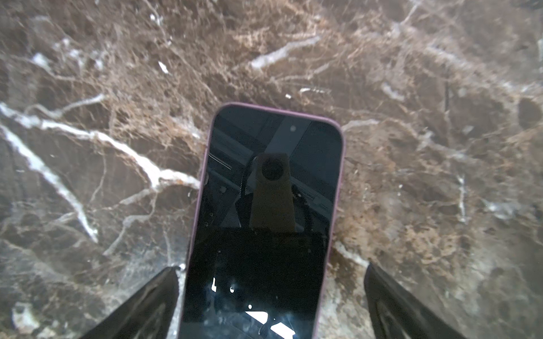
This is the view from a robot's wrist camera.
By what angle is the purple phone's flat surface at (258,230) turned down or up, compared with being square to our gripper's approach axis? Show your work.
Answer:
Normal (right, down, forward): (0.00, -0.01, -1.00)
Fingers: (-0.01, -0.46, 0.89)
Result: Up by 28 degrees.
